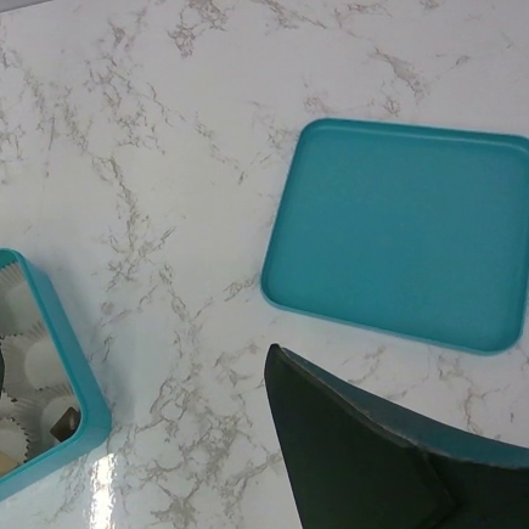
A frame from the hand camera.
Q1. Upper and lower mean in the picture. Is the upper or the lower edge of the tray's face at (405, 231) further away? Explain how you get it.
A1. Normal (right, down, forward): (-0.03, -0.39, -0.92)
Result: upper

